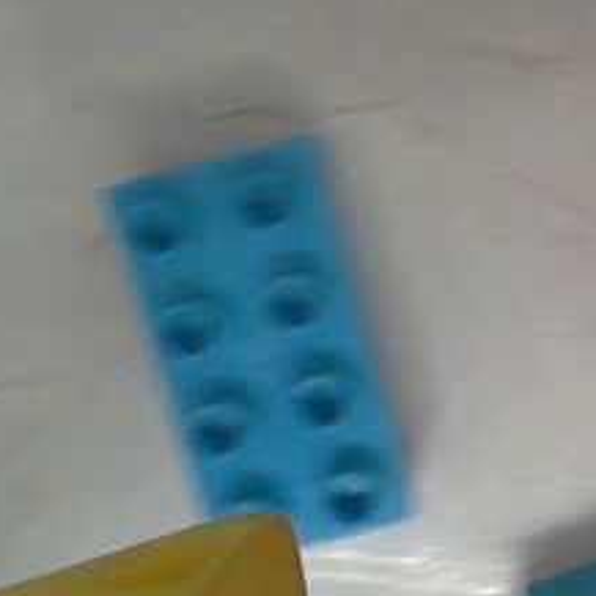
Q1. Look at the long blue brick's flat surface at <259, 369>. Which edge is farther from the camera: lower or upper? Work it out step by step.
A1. Normal (right, down, forward): (-0.09, 0.18, -0.98)
Result: The lower edge

